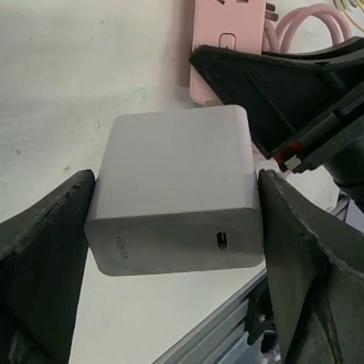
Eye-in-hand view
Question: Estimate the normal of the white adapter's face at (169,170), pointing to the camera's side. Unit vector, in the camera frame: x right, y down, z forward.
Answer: [-0.09, -0.76, -0.64]

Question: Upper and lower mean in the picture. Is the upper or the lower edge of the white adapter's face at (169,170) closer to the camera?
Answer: lower

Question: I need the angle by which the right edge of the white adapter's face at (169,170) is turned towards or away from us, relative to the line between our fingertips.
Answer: towards by 5 degrees

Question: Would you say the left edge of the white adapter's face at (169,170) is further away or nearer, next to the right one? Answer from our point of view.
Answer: further away

